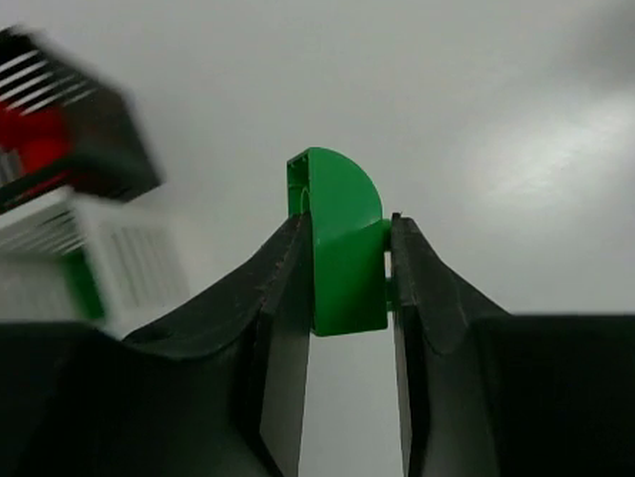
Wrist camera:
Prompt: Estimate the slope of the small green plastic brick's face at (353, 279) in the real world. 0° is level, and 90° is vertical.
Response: 28 deg

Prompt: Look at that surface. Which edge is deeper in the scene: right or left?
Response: right

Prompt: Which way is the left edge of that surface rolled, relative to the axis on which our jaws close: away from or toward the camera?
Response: toward

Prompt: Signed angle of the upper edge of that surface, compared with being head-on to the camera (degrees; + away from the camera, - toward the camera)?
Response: 6

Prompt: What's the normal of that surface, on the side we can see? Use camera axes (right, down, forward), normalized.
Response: (0.29, -0.16, -0.94)

